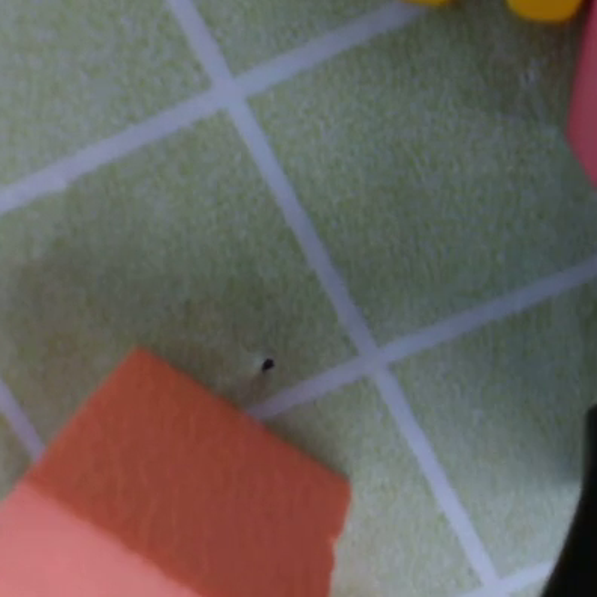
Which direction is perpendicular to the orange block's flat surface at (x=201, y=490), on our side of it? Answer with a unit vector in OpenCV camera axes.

x=0.58, y=-0.72, z=-0.39

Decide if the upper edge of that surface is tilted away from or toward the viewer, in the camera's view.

Away.

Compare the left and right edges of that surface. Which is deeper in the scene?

Right.

